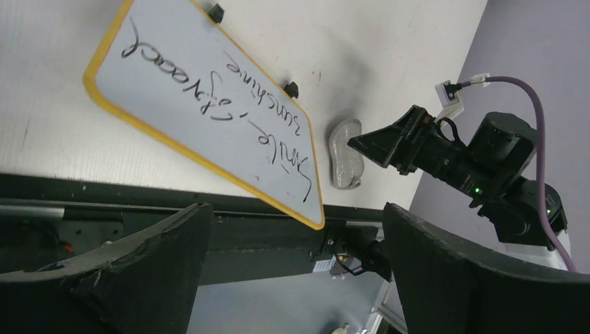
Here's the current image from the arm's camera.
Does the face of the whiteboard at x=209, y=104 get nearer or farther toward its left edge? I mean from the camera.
Nearer.

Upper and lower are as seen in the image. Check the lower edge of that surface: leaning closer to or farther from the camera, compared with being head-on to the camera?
Closer to the camera.

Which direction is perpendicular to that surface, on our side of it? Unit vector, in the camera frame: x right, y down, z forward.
x=0.80, y=-0.40, z=-0.45

